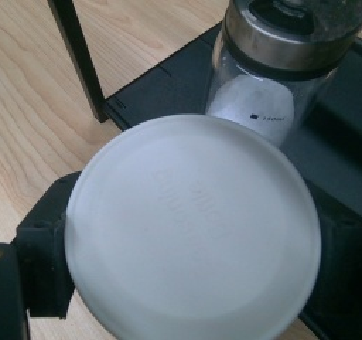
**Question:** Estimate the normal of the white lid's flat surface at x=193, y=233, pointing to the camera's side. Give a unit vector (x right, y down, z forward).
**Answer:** (0.04, -0.44, -0.90)

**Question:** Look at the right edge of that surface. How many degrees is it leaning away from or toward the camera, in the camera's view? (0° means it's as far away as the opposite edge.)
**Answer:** away by 5 degrees

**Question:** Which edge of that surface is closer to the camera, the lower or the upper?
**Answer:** lower

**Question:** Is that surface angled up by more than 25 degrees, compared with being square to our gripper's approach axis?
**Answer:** yes

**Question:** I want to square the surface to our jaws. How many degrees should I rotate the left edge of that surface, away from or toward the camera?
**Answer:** turn it toward the camera by 3 degrees

